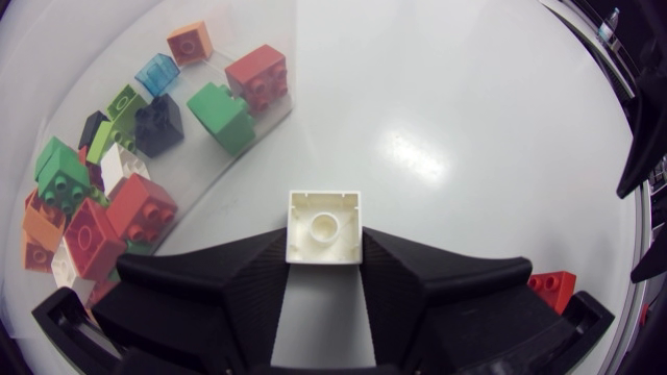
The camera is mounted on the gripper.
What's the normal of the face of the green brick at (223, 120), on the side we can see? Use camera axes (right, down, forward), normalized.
(0.76, 0.63, -0.19)
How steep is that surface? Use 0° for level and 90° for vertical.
89 degrees.
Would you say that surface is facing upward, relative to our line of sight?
No.
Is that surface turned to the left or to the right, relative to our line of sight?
Right.
